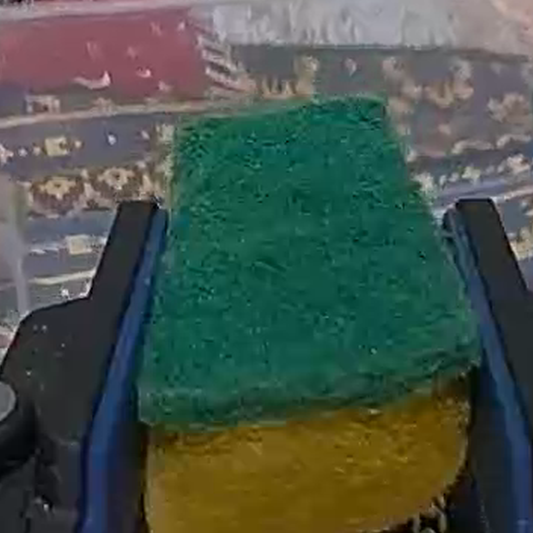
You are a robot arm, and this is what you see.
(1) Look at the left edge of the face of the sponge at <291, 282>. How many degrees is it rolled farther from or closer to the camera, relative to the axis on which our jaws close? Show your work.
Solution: Normal (right, down, forward): x=-0.08, y=-0.80, z=-0.60
Line between the fingertips: x=1.00, y=0.01, z=-0.03
Result: farther by 4 degrees
